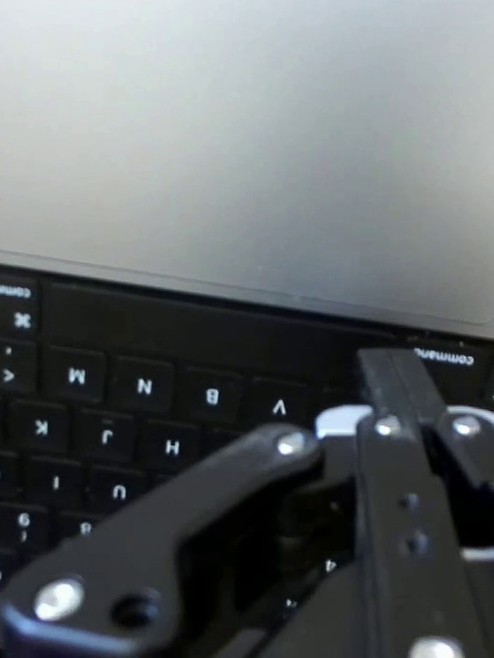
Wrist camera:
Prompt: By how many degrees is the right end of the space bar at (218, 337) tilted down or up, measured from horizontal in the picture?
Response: 9 degrees down

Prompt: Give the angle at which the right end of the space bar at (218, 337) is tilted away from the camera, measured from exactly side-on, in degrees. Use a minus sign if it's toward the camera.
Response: -3

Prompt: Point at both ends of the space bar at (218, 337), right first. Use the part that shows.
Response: (390, 365) and (40, 308)

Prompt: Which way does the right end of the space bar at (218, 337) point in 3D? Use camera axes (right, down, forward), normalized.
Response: (0.99, 0.16, 0.00)

